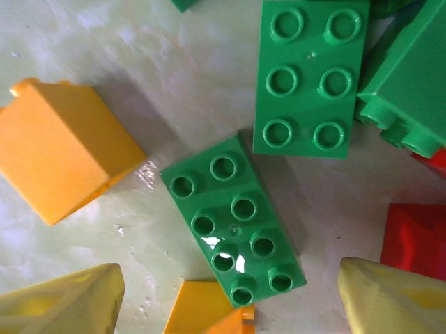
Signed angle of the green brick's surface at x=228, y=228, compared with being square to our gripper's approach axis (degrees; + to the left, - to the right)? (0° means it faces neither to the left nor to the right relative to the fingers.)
7
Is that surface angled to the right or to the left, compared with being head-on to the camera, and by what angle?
to the left by 7°
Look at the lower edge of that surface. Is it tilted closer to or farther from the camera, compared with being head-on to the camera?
farther from the camera
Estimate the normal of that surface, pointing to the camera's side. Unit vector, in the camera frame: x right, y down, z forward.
[-0.12, 0.24, -0.96]
